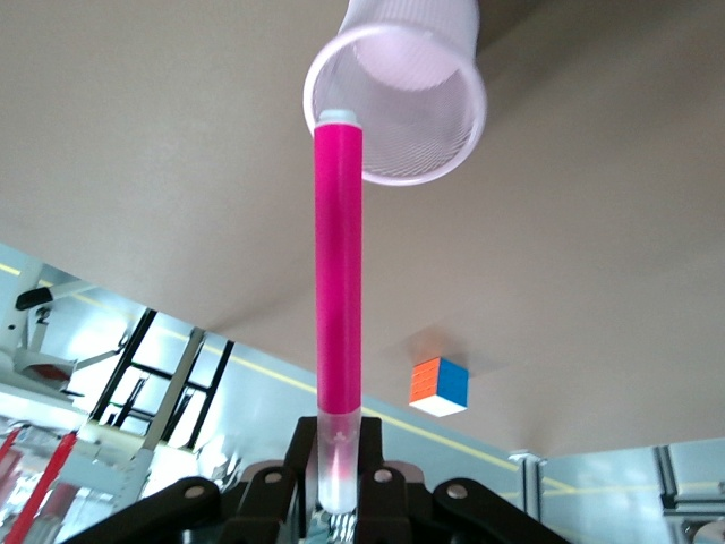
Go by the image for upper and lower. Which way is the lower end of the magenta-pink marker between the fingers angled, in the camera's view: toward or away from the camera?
away from the camera

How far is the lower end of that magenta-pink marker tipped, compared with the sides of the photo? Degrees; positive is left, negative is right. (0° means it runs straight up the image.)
-1

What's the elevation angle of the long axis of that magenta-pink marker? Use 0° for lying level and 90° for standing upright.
42°

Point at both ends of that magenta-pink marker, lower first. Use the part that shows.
(341, 512) and (337, 110)

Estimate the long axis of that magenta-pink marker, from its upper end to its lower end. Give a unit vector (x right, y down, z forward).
(0.00, 0.98, 0.22)

